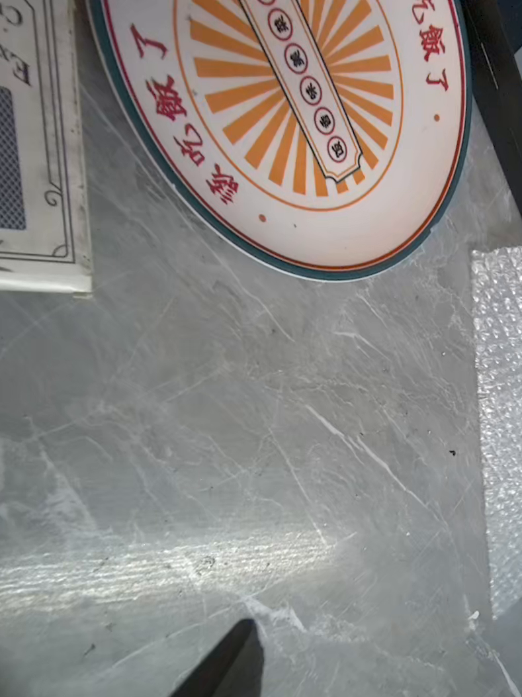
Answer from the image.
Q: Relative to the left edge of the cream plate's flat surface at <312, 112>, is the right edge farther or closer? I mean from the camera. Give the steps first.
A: Normal (right, down, forward): x=0.33, y=0.13, z=-0.93
Result: Farther.
